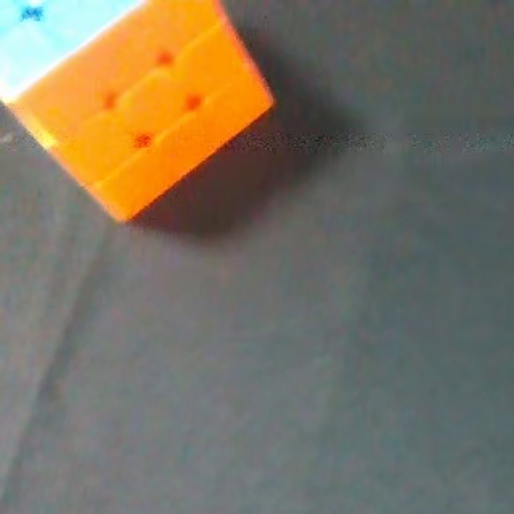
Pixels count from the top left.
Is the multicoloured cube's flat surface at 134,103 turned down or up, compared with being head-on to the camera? down
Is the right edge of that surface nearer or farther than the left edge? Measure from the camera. farther
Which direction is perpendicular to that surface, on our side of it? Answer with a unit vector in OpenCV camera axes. [0.59, 0.55, -0.59]
